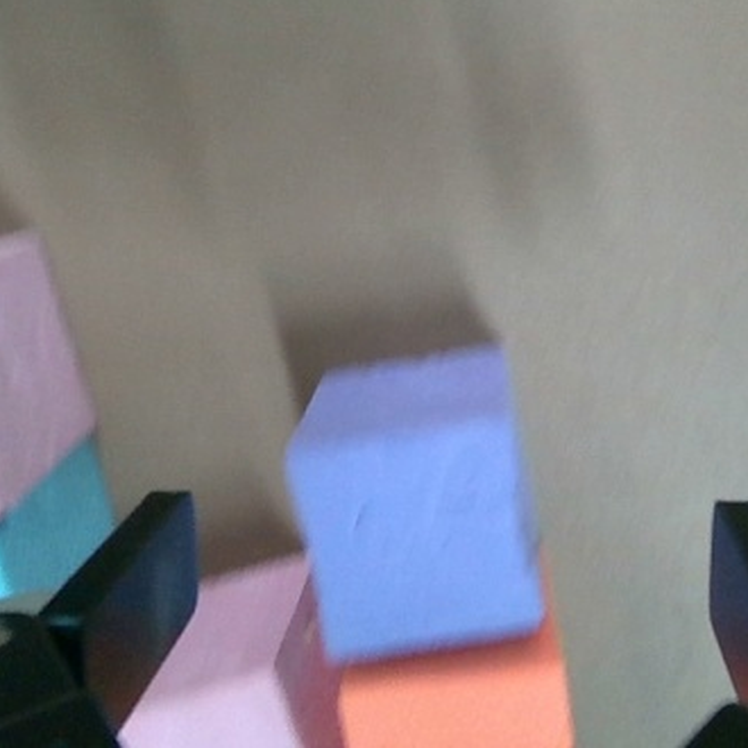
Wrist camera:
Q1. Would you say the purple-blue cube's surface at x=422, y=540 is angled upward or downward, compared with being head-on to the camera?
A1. Down.

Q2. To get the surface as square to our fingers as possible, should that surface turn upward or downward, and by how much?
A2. Turn it up by 2°.

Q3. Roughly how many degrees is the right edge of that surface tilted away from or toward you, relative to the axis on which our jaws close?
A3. Away by 1°.

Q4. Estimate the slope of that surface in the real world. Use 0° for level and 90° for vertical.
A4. 2°.

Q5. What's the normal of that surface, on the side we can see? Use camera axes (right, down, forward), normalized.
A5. [-0.13, 0.30, -0.95]

